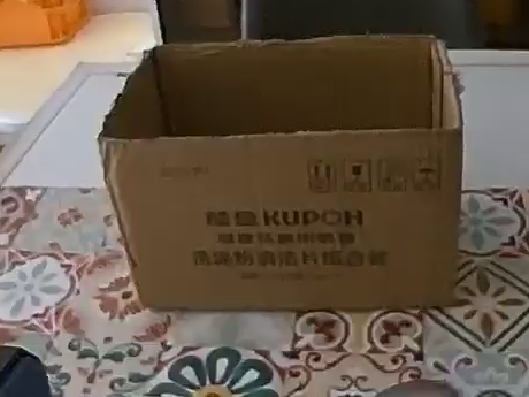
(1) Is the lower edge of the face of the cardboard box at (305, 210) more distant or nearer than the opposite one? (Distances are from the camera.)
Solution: more distant
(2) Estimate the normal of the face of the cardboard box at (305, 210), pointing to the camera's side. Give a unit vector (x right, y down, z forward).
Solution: (-0.12, 0.59, -0.80)
